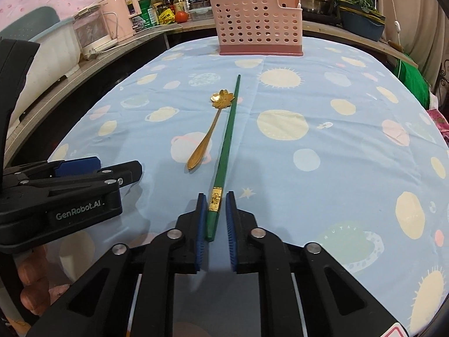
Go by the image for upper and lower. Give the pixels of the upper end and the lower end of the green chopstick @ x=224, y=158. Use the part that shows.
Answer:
x=239, y=74 and x=207, y=241
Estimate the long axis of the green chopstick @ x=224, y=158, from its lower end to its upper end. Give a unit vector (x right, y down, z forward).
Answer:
[0.14, -0.79, 0.60]
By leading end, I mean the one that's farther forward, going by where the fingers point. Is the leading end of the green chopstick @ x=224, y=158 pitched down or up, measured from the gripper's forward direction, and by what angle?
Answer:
34° up
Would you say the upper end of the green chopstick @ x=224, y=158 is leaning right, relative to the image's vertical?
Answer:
yep
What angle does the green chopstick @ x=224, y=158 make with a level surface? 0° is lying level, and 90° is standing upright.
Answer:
1°
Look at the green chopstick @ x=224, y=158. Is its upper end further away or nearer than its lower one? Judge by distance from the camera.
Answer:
further away
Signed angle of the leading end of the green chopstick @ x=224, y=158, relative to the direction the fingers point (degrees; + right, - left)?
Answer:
12
